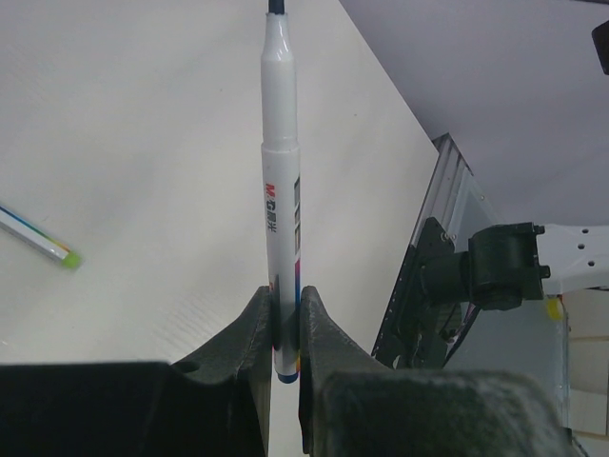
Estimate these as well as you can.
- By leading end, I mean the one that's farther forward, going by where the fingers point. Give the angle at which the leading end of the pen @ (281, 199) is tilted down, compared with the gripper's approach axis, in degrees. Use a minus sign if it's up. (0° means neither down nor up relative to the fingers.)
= -73
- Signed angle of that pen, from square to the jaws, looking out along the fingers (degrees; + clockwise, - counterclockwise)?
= 0
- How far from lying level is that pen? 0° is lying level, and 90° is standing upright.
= 34 degrees
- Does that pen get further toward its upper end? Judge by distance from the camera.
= no
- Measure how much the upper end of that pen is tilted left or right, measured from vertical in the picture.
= left by 2 degrees
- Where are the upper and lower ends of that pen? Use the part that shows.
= (275, 0) and (287, 383)
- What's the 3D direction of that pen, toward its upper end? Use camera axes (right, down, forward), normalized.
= [0.00, -0.87, -0.50]
